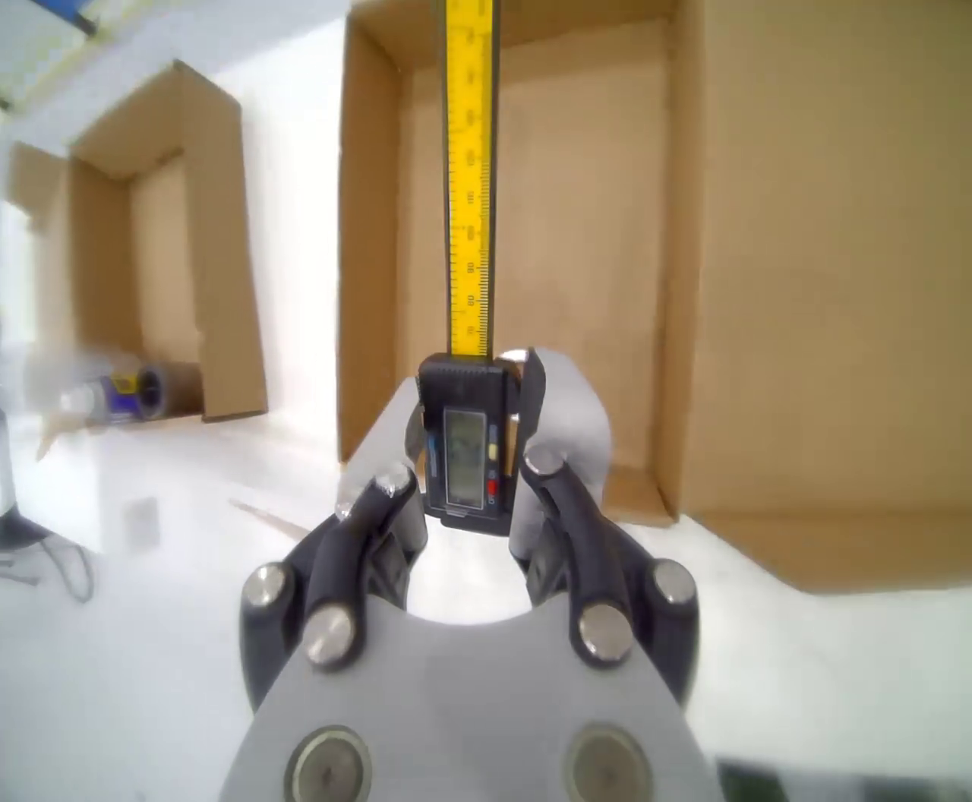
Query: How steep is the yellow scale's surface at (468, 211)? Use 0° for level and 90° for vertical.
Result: 23 deg
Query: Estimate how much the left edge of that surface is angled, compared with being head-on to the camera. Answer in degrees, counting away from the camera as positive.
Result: 6
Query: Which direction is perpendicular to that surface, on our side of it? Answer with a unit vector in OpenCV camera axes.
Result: (-0.06, 0.39, -0.92)
